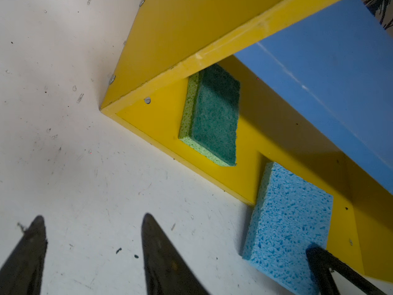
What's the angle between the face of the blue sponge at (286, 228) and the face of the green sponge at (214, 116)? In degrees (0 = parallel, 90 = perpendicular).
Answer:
18 degrees
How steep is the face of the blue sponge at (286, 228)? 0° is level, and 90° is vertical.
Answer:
18 degrees
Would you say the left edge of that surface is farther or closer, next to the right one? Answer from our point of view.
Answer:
closer
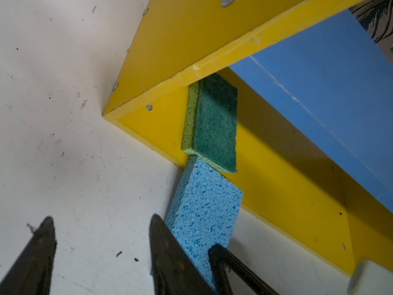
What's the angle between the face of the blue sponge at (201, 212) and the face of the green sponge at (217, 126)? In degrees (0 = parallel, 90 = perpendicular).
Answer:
8 degrees
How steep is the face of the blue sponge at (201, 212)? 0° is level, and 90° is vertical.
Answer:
9 degrees
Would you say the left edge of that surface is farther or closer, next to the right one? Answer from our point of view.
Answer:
closer
